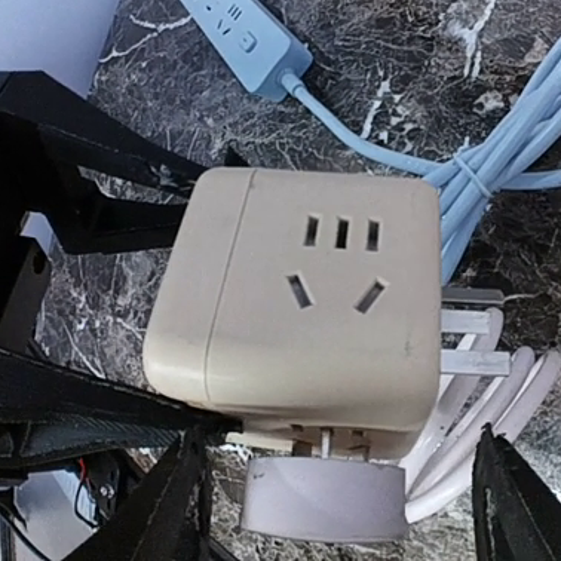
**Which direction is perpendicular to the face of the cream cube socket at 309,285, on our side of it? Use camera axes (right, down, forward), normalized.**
(-0.11, -0.49, -0.86)

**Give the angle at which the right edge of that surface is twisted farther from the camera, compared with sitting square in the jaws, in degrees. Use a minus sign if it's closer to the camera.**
1

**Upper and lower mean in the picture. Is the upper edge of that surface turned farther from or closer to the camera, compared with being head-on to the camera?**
farther

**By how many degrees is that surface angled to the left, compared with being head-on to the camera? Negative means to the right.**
4

